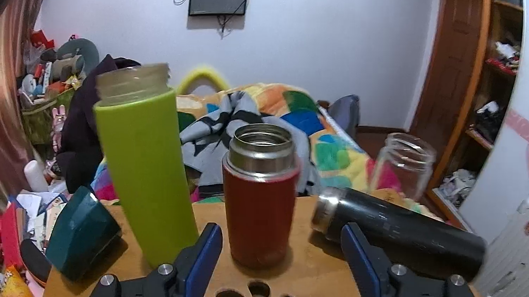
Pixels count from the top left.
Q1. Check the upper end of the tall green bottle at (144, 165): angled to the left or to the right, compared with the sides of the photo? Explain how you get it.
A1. Ends: upper (131, 67); lower (176, 260)
Result: to the left

